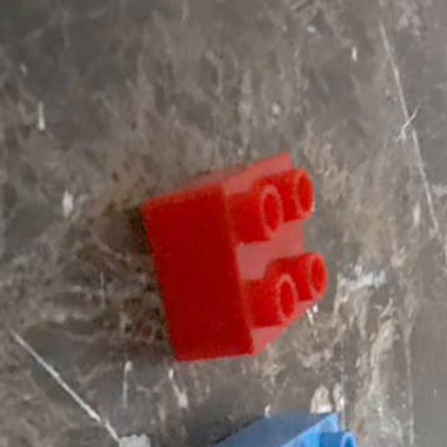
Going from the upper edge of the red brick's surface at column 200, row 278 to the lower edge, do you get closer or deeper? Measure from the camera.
Deeper
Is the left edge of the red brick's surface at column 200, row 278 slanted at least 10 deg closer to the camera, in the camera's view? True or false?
False
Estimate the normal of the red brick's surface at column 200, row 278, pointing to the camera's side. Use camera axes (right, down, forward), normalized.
(-0.45, 0.21, -0.87)
